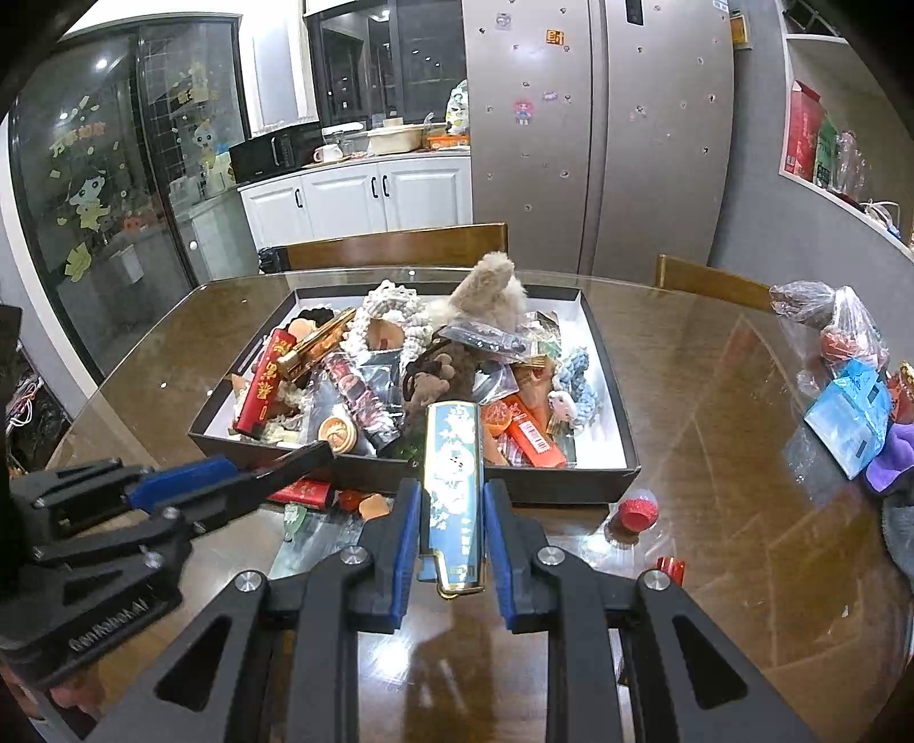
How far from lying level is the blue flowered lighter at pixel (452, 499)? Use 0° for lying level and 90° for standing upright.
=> 5°.
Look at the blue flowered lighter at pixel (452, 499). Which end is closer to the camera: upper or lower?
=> Lower.
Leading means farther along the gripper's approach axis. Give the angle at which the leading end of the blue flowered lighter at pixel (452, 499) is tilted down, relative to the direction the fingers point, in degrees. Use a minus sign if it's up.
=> -36
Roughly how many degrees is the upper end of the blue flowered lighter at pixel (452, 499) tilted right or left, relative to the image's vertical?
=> Right by 2°.
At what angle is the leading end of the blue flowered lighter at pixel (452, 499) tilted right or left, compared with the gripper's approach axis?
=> Right by 2°.
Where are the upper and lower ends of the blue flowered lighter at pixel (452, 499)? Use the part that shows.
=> (455, 401) and (450, 597)
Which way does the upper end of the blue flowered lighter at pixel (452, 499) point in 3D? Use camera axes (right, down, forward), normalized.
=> x=0.02, y=-0.73, z=0.69
